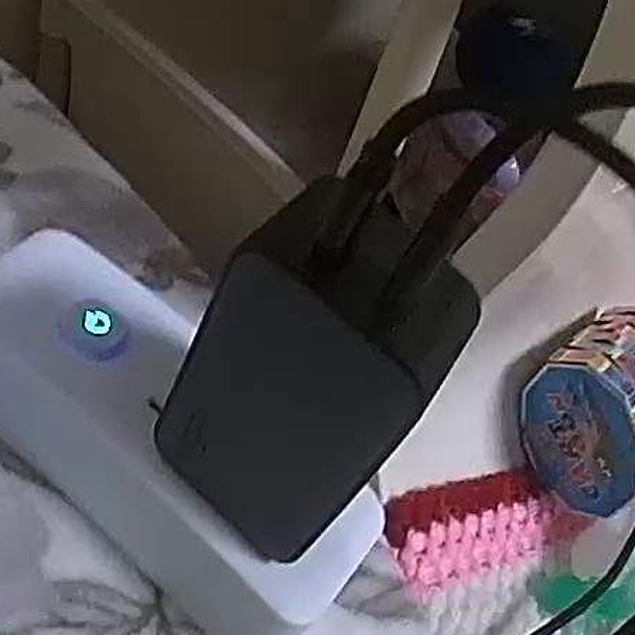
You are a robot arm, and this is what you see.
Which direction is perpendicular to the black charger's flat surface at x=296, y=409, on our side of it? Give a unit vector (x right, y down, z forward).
x=-0.42, y=0.48, z=-0.77

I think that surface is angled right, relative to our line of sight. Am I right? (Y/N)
N

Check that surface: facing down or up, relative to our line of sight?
down

